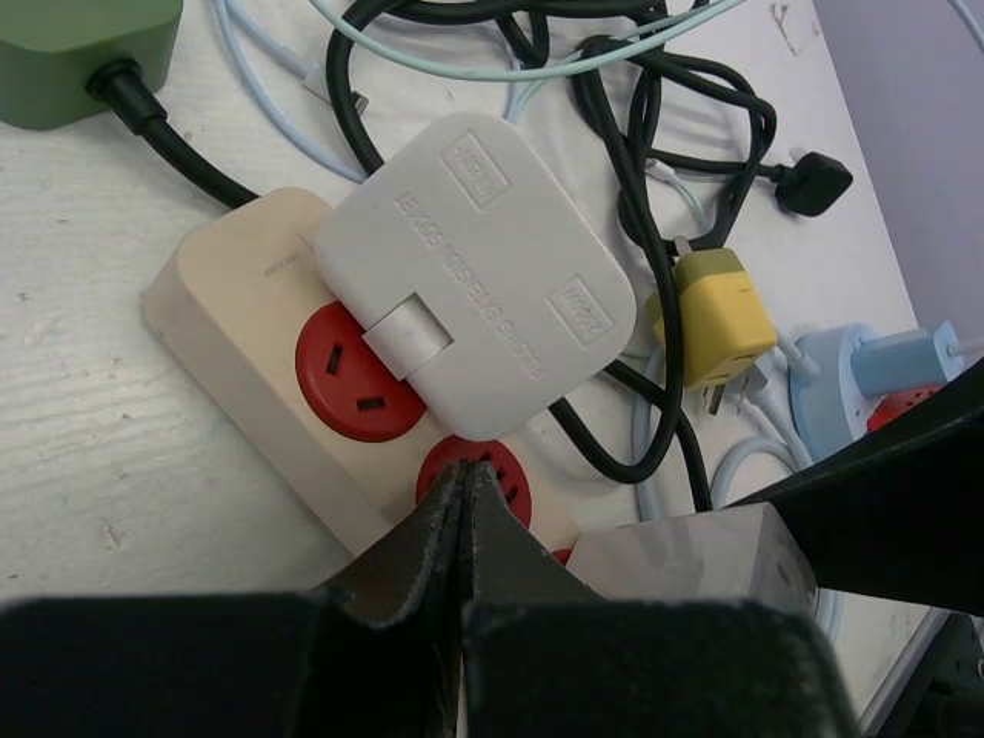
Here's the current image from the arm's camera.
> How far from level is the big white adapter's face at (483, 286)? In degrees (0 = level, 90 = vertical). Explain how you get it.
Normal (right, down, forward): [-0.13, 0.30, -0.95]
Up: [0.59, -0.21, -0.78]
Result: 54 degrees
